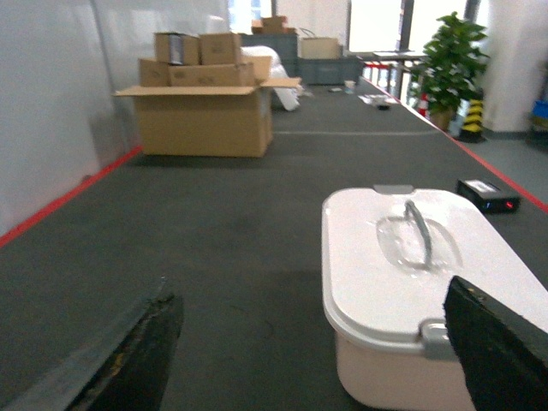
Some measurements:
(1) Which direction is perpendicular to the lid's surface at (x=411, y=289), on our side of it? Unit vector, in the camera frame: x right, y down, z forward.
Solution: [-0.03, -0.89, -0.45]
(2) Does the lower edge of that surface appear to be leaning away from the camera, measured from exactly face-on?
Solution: no
